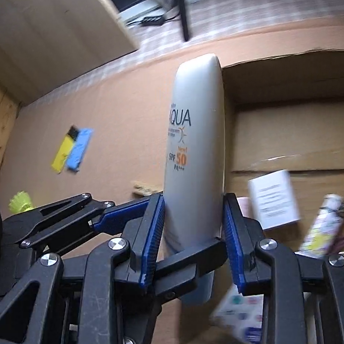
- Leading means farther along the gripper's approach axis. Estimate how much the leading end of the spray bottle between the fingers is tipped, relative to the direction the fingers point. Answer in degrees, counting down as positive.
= -69
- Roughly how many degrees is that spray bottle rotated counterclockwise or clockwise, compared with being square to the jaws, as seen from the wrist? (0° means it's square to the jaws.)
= 1 deg clockwise
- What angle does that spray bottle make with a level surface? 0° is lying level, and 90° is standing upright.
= 17 deg
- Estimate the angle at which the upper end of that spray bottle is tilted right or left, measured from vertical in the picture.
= 1 deg right
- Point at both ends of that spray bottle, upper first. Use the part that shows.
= (196, 53) and (192, 256)
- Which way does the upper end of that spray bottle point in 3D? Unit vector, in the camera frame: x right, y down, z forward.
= (0.03, -1.00, -0.02)
